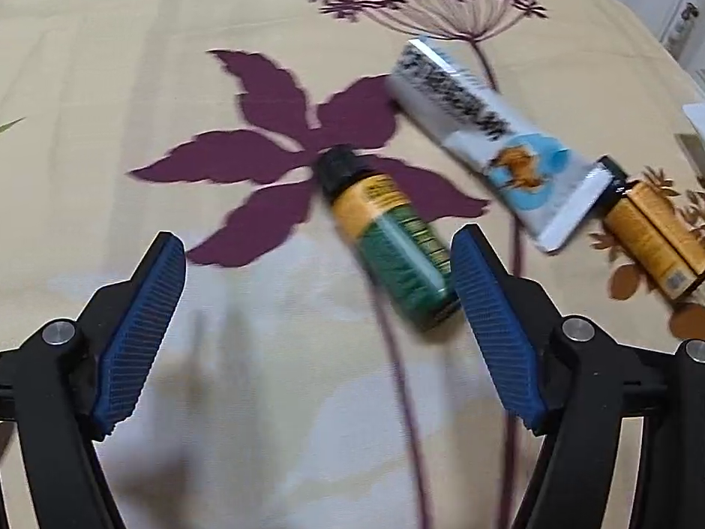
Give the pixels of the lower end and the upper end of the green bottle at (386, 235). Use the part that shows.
(444, 320) and (328, 149)
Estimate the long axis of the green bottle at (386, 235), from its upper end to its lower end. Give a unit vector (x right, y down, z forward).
(0.50, 0.81, -0.31)
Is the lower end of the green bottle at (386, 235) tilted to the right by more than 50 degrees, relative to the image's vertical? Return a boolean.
False
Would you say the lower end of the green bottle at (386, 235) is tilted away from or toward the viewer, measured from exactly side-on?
Toward
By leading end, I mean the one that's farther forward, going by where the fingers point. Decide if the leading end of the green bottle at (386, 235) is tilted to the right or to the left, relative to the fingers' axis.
Left
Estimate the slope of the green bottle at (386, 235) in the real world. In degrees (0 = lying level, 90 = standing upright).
0 degrees
